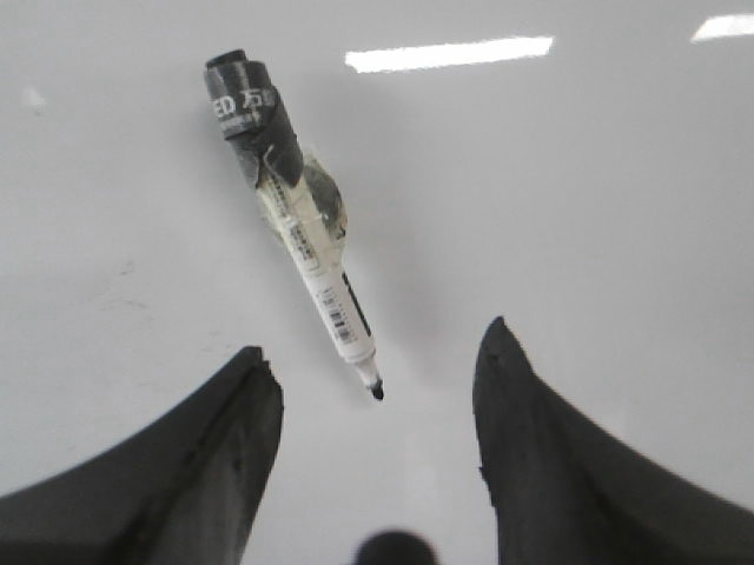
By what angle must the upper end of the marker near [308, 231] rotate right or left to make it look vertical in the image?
turn it right by 24°

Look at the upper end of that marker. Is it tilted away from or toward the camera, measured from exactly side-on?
toward

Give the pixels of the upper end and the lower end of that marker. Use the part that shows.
[229, 51] and [382, 399]

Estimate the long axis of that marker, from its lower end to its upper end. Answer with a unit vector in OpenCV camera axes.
(-0.32, -0.82, -0.47)

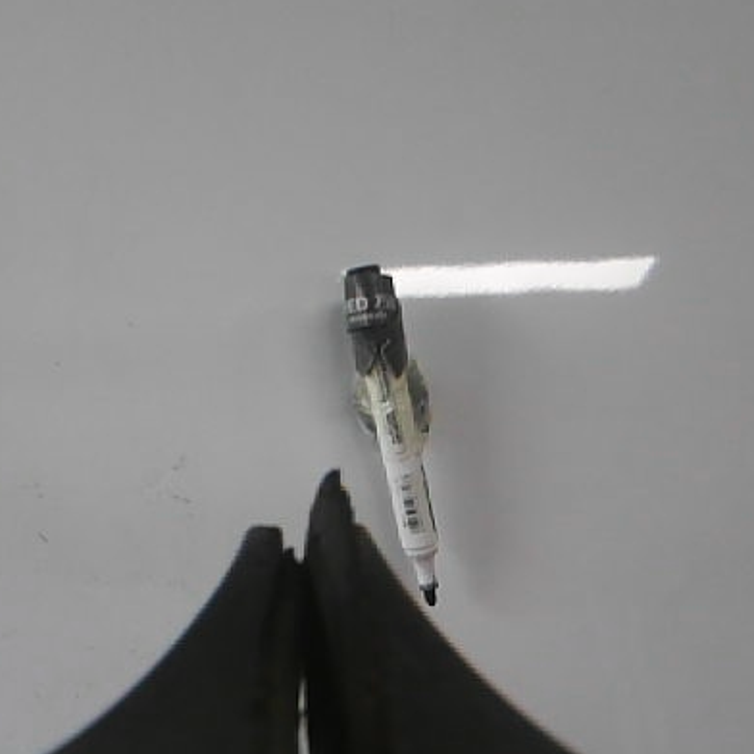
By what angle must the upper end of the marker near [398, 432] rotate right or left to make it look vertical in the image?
turn it right by 12°

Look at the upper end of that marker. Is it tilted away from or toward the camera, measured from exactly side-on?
toward

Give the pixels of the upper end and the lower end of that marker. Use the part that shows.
[364, 266] and [433, 604]

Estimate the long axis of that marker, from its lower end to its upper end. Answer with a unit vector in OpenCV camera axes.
(-0.19, -0.92, -0.34)

